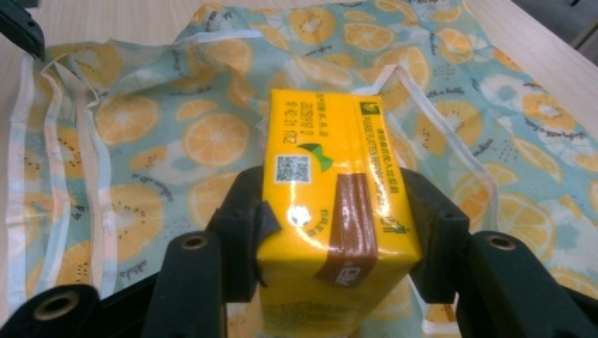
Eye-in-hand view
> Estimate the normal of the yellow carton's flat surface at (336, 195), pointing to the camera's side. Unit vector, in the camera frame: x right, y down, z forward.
[0.08, -0.60, -0.80]
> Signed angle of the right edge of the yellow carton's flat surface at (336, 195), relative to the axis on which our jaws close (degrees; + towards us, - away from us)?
-4
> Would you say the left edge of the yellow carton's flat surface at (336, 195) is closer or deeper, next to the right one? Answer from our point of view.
closer
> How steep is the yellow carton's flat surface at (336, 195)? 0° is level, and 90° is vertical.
2 degrees
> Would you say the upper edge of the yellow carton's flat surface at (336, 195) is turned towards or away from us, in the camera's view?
away from us
